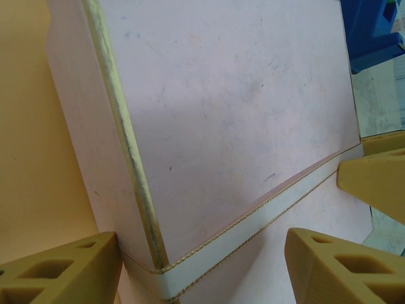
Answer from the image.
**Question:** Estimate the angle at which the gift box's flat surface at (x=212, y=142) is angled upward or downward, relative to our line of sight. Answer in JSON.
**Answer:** {"direction": "up", "degrees": 6}

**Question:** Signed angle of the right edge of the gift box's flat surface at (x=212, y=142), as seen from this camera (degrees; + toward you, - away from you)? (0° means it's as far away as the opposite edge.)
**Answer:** -41

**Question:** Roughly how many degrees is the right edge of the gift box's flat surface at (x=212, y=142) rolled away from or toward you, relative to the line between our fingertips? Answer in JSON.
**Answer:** {"direction": "away", "degrees": 39}

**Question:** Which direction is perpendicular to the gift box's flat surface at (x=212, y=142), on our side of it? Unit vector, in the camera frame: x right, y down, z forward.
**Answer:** x=0.63, y=-0.05, z=-0.78

